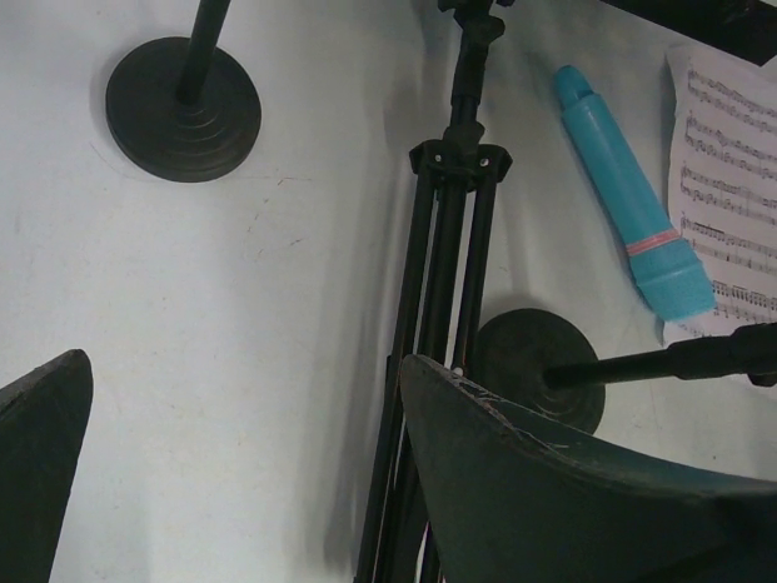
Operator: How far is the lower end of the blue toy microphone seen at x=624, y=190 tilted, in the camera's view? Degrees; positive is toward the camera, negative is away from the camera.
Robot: 10
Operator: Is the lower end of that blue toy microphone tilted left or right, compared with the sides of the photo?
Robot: Right.
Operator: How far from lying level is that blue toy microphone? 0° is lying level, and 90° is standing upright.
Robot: 4 deg.
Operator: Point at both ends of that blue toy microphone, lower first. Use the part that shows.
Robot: x=690, y=317 and x=561, y=68
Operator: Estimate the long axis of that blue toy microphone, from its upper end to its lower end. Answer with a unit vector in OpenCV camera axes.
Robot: (0.35, 0.92, -0.16)
